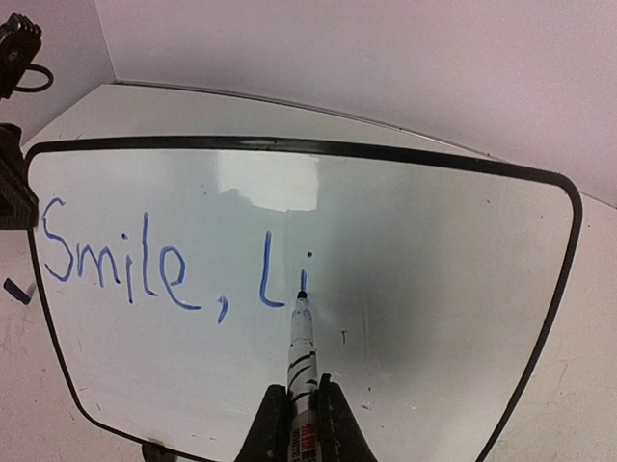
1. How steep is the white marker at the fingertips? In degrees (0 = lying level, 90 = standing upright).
38°.
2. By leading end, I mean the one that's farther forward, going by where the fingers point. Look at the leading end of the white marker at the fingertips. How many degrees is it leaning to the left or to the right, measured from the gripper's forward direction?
0°.
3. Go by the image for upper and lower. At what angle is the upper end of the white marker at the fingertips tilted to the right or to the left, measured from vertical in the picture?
Left by 1°.
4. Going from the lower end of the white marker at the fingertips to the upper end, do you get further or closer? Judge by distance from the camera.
Further.
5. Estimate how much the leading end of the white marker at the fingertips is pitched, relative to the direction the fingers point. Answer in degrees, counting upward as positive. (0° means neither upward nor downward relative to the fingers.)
-15
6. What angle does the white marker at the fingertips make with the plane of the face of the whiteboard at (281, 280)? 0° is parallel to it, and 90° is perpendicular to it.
82°.
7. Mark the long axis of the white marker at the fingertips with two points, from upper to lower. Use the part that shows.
(302, 291) and (303, 461)
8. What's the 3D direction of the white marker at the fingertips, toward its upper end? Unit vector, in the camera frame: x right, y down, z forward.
(-0.02, -0.20, 0.98)
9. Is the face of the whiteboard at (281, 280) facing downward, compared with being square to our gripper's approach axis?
No.
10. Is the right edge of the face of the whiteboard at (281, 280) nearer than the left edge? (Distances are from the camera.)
Yes.
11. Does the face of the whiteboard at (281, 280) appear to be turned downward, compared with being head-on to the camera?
Yes.
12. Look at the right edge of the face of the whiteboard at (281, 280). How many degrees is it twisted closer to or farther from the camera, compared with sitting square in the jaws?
Closer by 8°.
